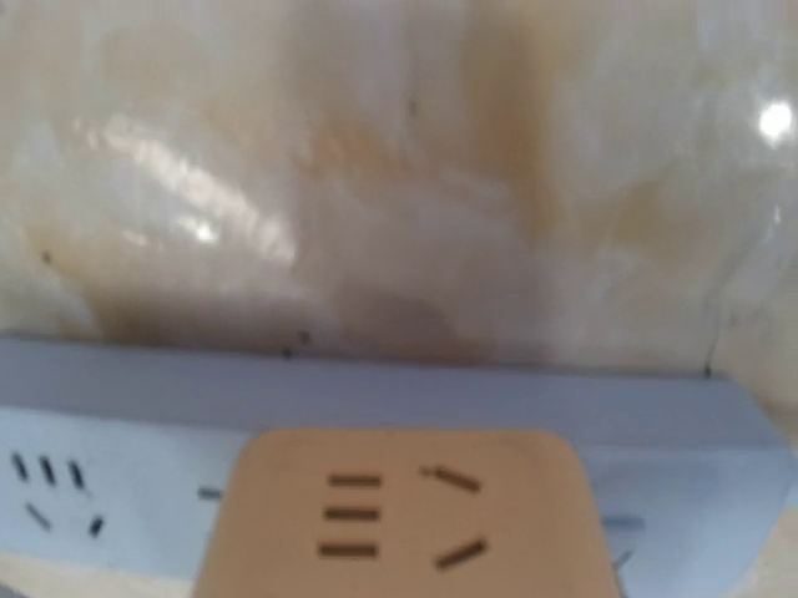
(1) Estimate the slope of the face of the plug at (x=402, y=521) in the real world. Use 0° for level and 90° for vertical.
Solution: 90°
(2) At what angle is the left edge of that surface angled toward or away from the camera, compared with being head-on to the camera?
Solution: 4° toward the camera
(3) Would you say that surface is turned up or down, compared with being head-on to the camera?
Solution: up
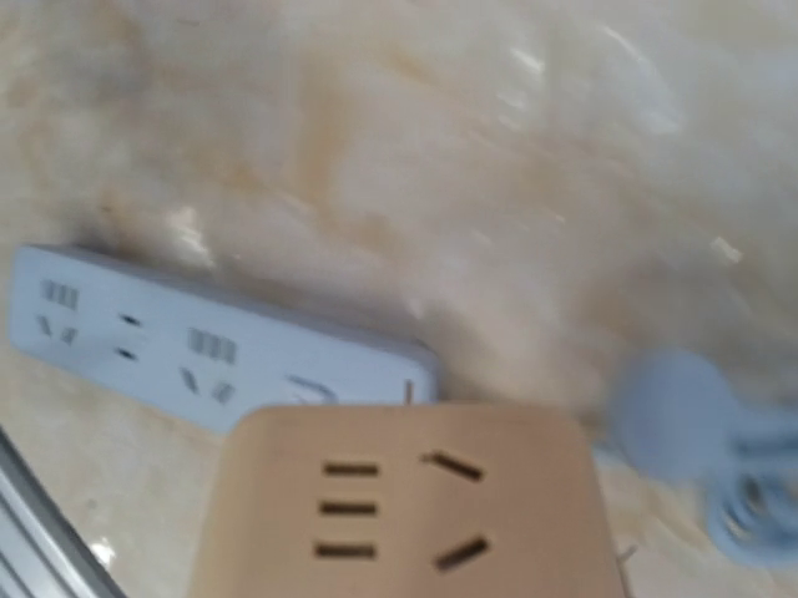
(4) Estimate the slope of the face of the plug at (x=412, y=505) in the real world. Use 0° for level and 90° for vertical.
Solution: 60°
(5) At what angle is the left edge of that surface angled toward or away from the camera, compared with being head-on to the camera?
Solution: 1° toward the camera
